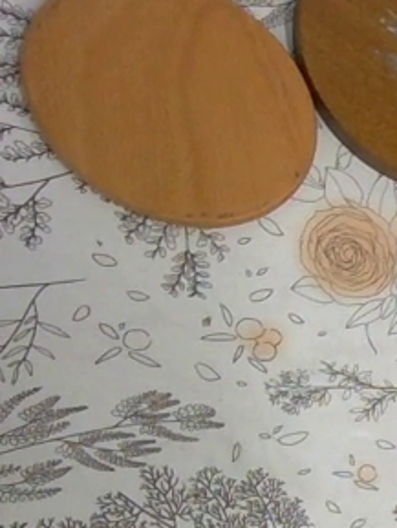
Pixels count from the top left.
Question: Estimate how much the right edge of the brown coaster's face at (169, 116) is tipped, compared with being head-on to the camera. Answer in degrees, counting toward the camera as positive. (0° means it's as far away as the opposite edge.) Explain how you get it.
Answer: Normal (right, down, forward): (0.08, -0.18, -0.98)
Result: -4

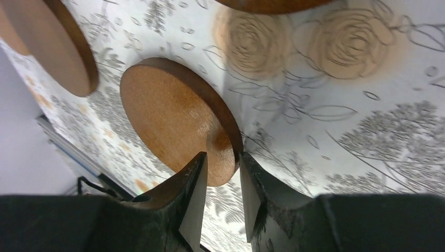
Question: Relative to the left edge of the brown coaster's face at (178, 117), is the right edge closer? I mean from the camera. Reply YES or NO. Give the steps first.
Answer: Normal (right, down, forward): (-0.55, 0.55, -0.63)
Result: YES

